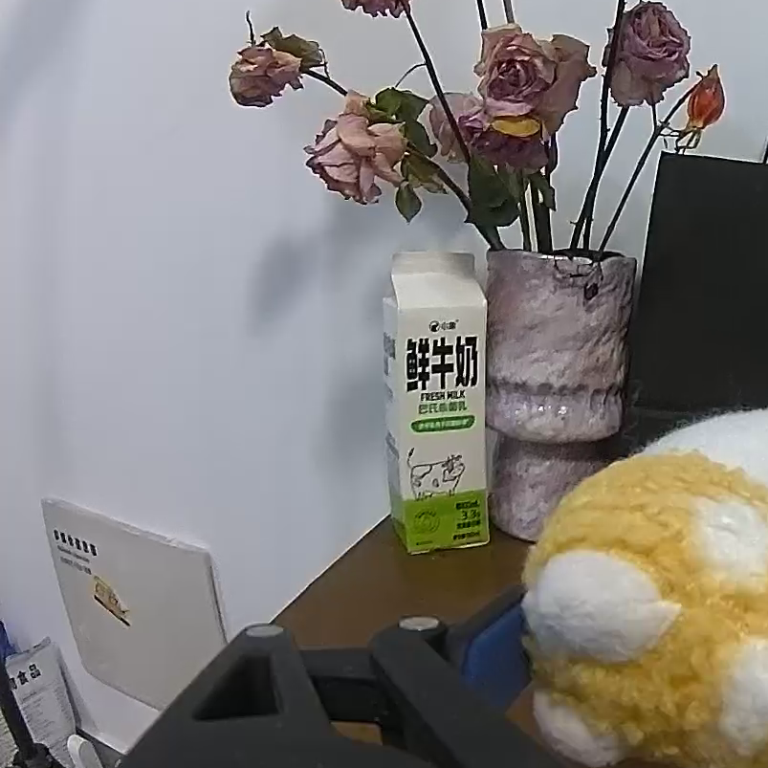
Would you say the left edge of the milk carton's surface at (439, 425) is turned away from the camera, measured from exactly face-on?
no

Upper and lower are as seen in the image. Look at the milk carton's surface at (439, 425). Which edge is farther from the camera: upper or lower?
lower

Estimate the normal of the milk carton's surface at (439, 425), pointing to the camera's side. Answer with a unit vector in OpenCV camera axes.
(0.15, 0.20, -0.97)

